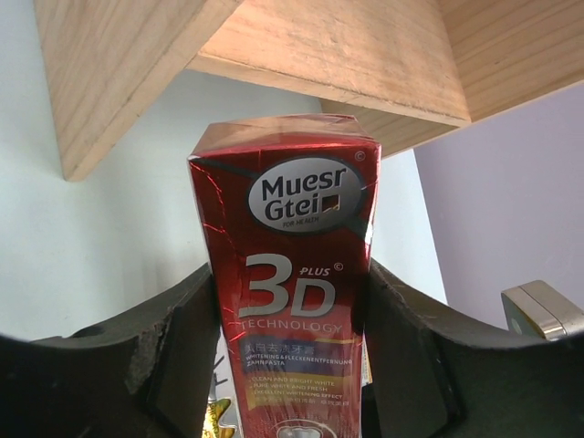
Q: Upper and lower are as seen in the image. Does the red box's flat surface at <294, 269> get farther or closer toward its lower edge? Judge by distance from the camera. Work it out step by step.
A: Normal (right, down, forward): x=-0.03, y=0.43, z=-0.90
Result: Farther
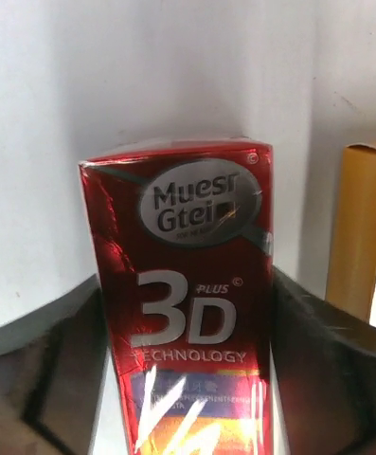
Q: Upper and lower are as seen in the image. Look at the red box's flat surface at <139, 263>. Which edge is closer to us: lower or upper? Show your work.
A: Normal (right, down, forward): x=-0.07, y=0.26, z=-0.96
Result: Upper
